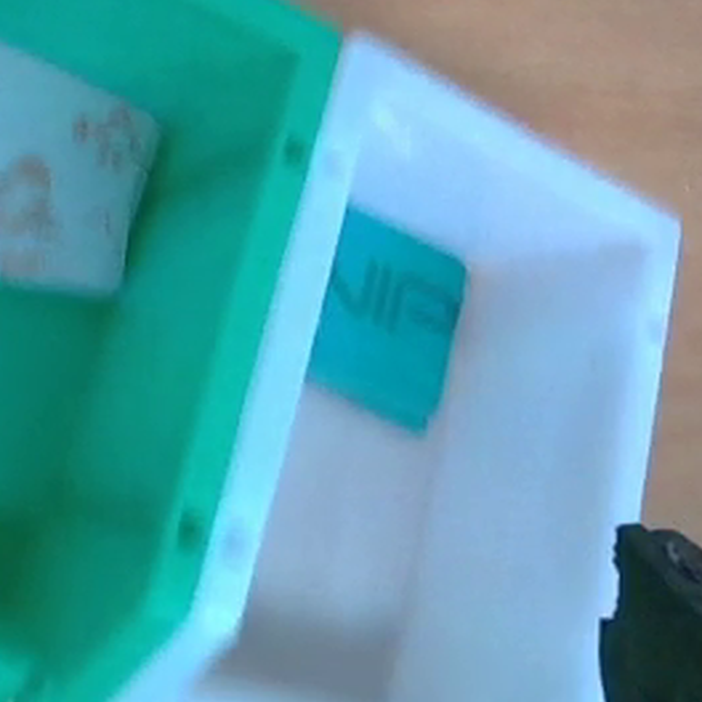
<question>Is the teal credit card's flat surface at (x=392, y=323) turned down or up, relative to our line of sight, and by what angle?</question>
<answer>4 degrees up</answer>
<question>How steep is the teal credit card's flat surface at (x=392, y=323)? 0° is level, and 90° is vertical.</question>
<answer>3 degrees</answer>
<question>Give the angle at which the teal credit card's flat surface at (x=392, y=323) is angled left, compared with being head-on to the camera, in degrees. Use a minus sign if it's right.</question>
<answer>-35</answer>
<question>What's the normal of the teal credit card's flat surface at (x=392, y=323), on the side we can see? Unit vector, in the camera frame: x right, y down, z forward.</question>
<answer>[0.55, -0.03, -0.84]</answer>
